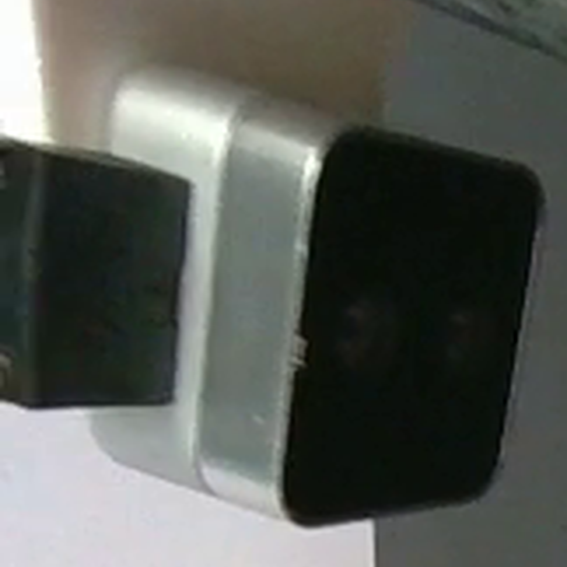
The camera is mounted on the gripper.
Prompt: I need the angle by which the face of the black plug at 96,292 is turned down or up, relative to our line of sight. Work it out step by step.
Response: Normal (right, down, forward): x=0.13, y=0.18, z=-0.98
Result: 11° down

